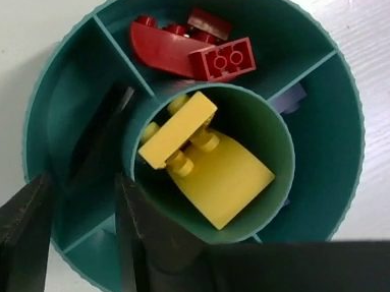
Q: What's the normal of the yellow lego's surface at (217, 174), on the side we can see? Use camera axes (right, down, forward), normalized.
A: [-0.25, -0.11, -0.96]
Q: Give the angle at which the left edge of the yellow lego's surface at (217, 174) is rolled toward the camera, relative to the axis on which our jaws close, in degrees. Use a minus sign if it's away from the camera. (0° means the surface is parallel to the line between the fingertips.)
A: -27
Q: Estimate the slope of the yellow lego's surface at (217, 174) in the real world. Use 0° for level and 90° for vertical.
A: 33 degrees
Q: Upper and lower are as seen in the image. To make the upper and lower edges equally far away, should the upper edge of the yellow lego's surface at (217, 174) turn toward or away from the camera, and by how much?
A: Turn it toward the camera by 3 degrees
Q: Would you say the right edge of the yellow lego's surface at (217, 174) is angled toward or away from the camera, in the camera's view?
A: Toward the camera
